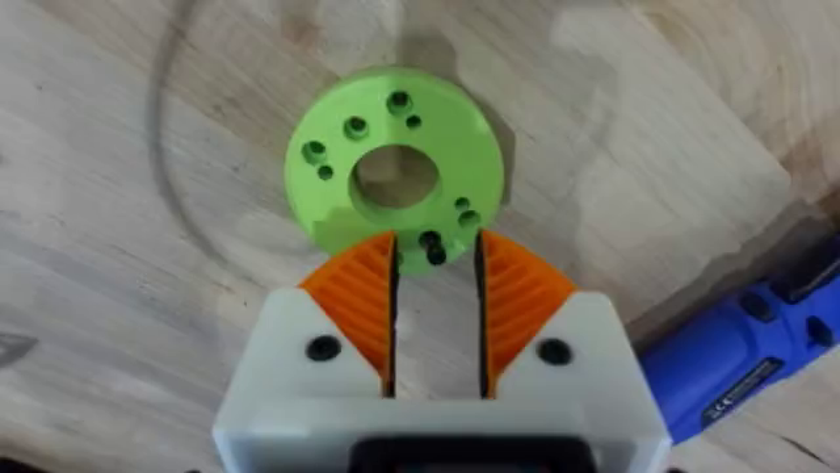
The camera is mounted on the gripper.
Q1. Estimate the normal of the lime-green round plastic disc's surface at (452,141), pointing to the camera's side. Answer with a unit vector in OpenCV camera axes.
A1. (0.04, 0.50, -0.87)

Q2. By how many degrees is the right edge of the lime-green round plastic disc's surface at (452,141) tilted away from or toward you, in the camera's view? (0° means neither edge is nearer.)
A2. 6 deg away

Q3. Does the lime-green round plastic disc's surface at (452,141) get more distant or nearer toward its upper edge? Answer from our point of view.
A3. nearer

